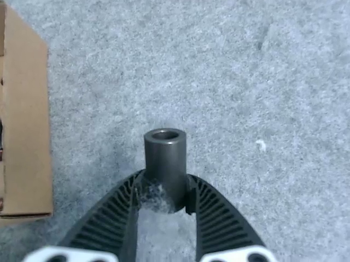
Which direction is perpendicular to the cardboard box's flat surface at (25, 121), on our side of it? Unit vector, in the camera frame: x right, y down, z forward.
x=0.98, y=-0.18, z=-0.06
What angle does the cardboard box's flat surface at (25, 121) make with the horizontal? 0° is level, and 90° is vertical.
89 degrees
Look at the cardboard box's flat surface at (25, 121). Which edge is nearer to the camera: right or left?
Left
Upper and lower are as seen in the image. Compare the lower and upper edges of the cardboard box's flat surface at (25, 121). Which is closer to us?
Lower
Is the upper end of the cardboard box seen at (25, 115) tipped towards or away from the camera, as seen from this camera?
Away
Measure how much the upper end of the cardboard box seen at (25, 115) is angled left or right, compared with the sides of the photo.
Left by 1 degree
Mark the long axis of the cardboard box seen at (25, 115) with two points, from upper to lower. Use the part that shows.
(23, 4) and (28, 221)
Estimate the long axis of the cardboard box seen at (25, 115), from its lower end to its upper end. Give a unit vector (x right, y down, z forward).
x=-0.16, y=-0.96, z=0.23
